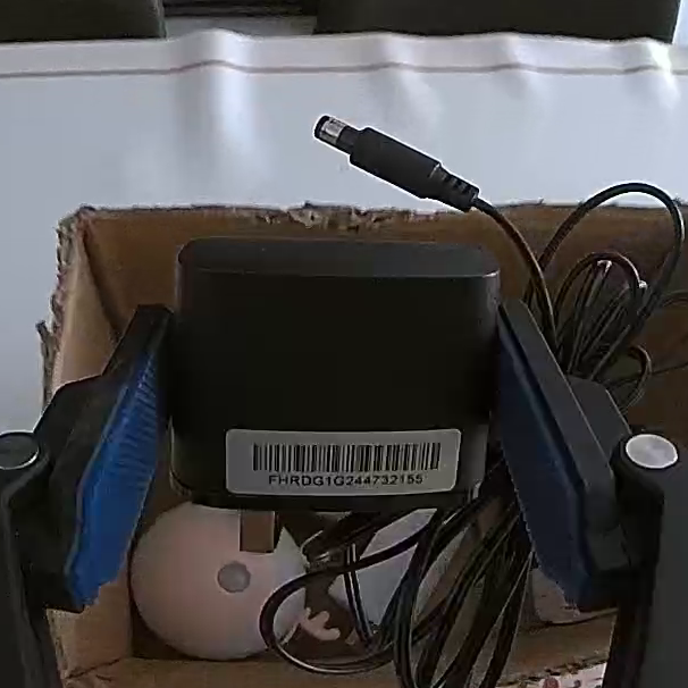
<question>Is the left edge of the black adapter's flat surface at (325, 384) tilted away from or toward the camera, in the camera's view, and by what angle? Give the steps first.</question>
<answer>Normal (right, down, forward): [0.09, 0.21, -0.97]
Result: 4° toward.</answer>
